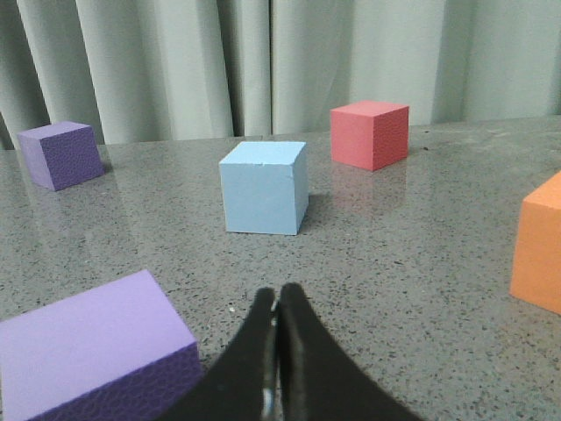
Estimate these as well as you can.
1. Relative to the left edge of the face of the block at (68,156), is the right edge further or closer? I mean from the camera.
Further
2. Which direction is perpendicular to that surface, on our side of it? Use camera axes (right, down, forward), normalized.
(0.79, 0.20, -0.58)
